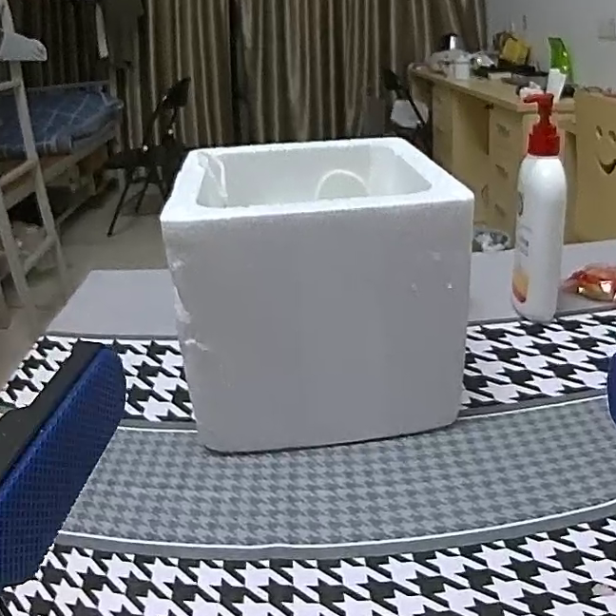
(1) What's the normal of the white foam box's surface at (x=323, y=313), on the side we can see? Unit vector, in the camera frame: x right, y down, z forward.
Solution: (0.10, 0.45, -0.89)
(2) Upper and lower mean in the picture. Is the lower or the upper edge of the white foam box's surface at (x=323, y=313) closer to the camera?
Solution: upper
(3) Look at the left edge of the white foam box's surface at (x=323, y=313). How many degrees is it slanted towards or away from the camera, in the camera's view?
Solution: 8° towards
